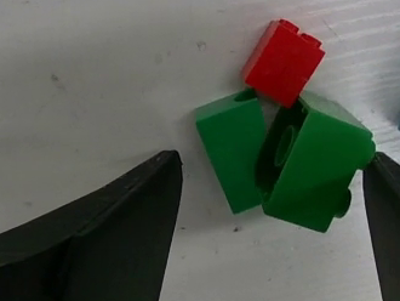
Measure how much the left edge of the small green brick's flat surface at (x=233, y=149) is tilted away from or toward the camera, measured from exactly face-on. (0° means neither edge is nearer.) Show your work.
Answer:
Normal (right, down, forward): x=-0.07, y=0.32, z=-0.95
Result: 0 degrees.
